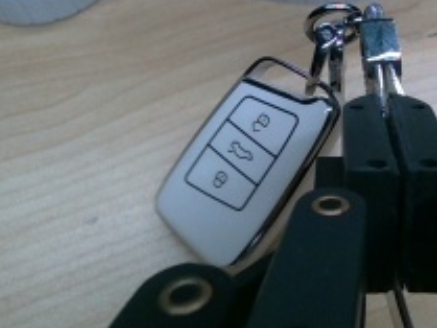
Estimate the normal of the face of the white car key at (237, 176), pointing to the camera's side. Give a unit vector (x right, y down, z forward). (-0.42, -0.12, -0.90)
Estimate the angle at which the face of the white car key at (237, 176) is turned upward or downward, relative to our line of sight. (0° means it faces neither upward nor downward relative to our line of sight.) 6 deg upward.
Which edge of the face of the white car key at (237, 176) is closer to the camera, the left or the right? The right edge.
